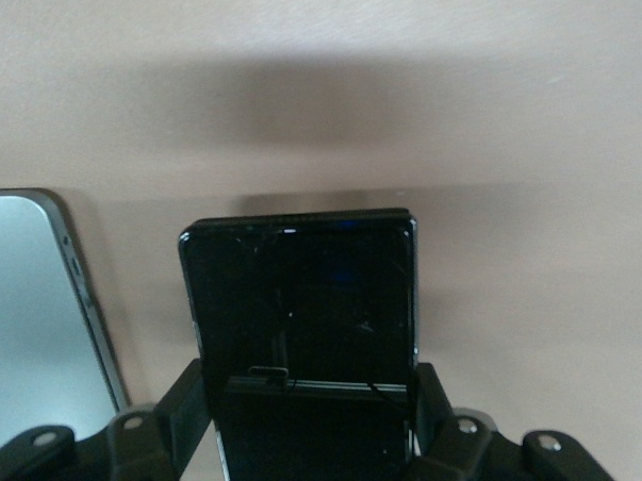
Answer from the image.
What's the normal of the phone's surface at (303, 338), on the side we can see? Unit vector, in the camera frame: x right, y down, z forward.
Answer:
(-0.10, 0.30, -0.95)
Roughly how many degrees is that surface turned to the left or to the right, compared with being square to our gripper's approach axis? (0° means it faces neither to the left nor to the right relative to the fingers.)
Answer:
3° to the left
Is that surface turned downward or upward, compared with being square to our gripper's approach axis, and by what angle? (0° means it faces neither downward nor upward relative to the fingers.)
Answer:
9° downward
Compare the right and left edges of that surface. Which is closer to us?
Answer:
the right edge
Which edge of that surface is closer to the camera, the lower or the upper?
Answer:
the upper edge
